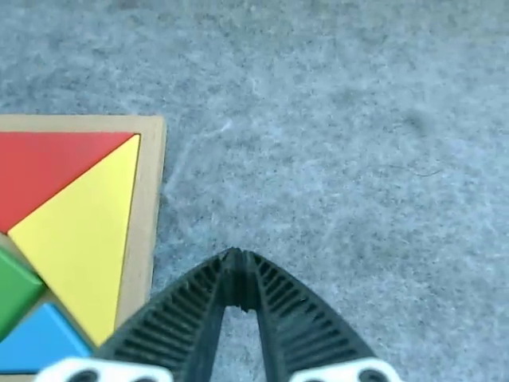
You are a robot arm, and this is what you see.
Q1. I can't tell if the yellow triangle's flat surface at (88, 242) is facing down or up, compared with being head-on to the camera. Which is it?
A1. up

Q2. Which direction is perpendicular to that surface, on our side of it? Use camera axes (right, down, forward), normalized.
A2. [0.02, -0.37, -0.93]

